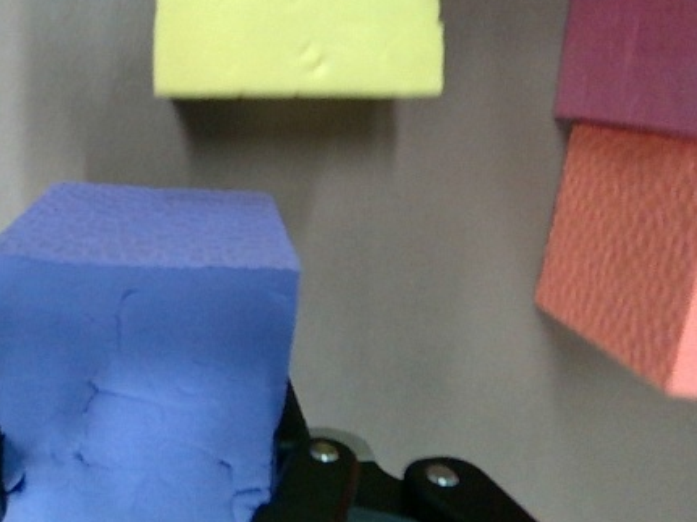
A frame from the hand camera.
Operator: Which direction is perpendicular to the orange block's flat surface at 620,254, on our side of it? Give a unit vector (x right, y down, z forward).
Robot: [-0.96, -0.08, -0.27]
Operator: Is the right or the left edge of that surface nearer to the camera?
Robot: Right.
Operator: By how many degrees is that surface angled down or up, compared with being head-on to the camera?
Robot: Up by 6 degrees.
